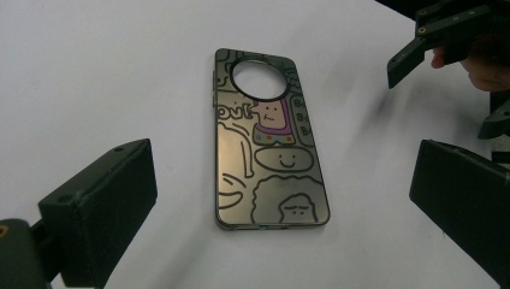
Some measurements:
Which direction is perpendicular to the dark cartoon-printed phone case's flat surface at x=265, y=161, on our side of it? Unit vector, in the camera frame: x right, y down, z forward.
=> (0.23, -0.53, -0.82)
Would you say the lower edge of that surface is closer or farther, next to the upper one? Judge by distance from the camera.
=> Closer
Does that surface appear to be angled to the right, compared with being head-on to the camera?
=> Yes
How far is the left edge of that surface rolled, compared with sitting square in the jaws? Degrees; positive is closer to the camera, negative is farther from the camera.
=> 13
